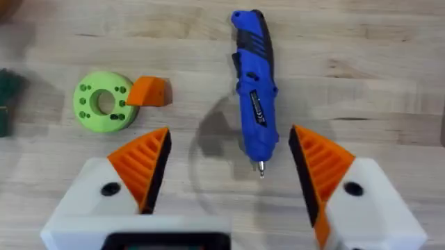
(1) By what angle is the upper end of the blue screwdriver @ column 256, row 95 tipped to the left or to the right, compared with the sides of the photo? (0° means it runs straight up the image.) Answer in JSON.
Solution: {"direction": "left", "degrees": 4}
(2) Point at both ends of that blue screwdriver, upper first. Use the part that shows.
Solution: column 250, row 8 and column 262, row 178
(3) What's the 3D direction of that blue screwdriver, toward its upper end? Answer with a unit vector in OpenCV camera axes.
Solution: [-0.07, -1.00, -0.01]
